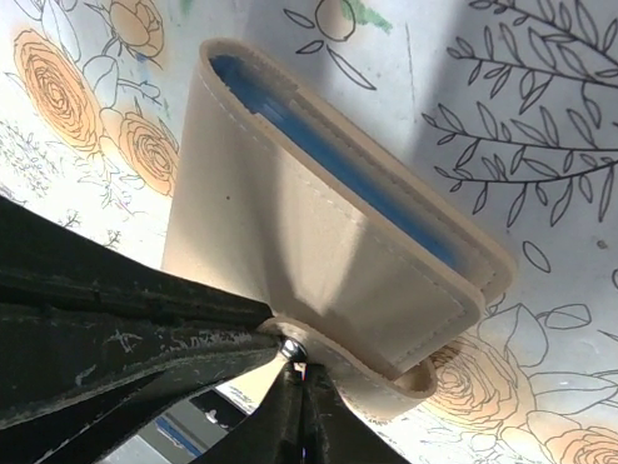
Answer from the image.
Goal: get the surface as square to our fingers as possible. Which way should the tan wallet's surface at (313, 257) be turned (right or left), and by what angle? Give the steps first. Normal (right, down, forward): (-0.53, 0.51, -0.68)
Fingers: (0.00, -0.67, 0.74)
Result: Turn it right by 32 deg
